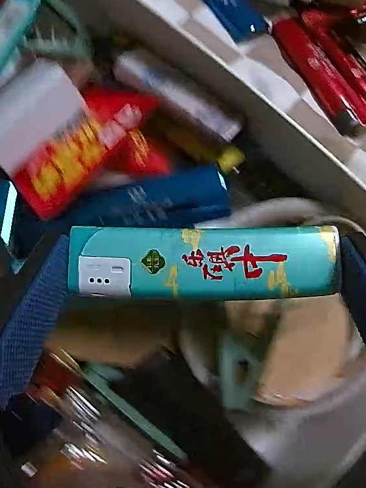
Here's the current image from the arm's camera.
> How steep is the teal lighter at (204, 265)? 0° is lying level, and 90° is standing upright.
9 degrees
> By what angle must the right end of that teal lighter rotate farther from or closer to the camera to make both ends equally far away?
turn it farther from the camera by 1 degree
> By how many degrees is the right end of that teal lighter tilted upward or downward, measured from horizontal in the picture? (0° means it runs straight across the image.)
0 degrees
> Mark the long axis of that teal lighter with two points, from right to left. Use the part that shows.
(340, 261) and (68, 260)
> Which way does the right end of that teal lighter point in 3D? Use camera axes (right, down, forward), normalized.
(1.00, 0.01, -0.07)
